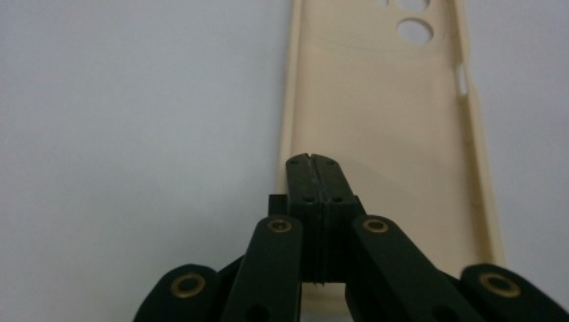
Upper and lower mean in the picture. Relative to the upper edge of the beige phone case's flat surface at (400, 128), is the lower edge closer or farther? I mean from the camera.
closer

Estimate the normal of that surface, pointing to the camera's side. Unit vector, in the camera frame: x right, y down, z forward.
x=0.05, y=-0.35, z=-0.94

